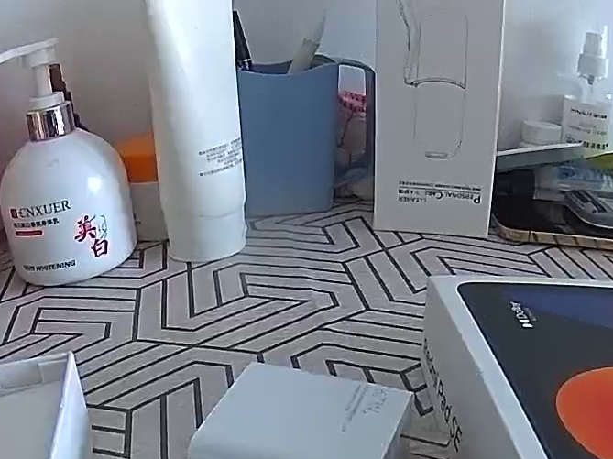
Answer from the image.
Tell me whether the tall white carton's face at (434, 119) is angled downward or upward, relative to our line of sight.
down
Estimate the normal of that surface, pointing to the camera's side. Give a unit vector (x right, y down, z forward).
[-0.14, 0.35, -0.93]
